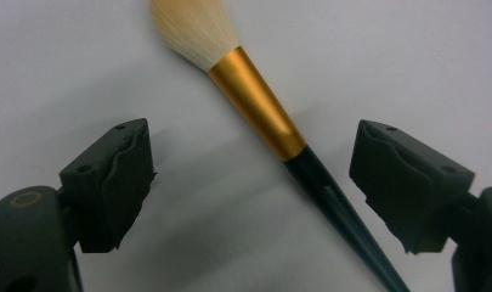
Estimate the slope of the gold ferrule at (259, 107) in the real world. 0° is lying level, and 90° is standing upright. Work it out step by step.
Ends: lower (296, 155); upper (221, 58)
Axis, upper to lower (right, down, forward): x=0.61, y=0.77, z=0.19
Up: x=0.19, y=0.05, z=-0.98
Result: 1 deg
